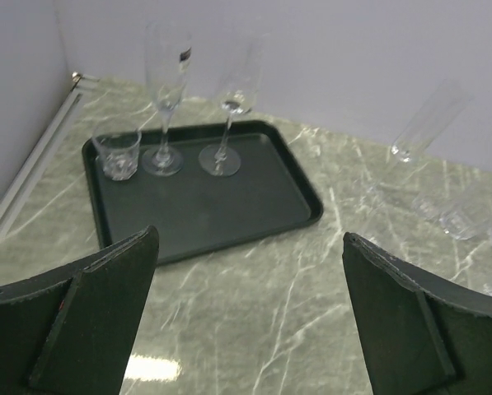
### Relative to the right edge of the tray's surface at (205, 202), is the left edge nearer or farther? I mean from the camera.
nearer

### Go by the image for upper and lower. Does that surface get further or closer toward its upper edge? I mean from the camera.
further

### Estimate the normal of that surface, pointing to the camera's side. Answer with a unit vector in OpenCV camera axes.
x=0.22, y=-0.58, z=-0.78

